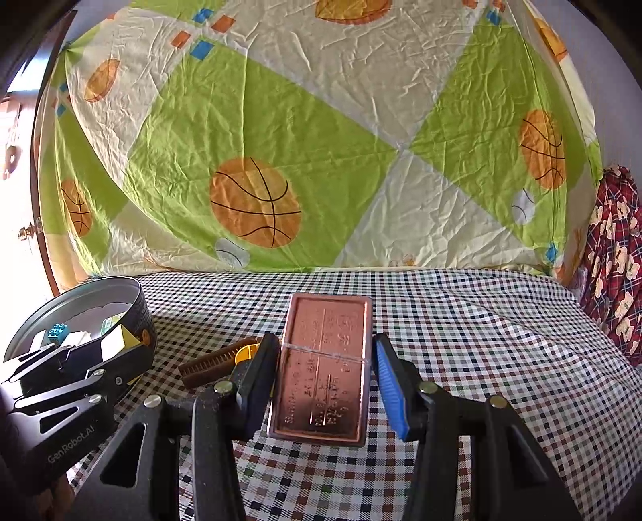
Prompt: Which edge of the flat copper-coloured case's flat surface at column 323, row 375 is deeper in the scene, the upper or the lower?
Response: the upper edge

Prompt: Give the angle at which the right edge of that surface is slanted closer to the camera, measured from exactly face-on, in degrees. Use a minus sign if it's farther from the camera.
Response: 2

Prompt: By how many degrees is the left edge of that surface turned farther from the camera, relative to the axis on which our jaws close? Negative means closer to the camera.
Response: 2

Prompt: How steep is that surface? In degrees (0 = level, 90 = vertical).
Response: 29 deg

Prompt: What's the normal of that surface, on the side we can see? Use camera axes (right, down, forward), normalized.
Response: (-0.04, -0.64, -0.76)

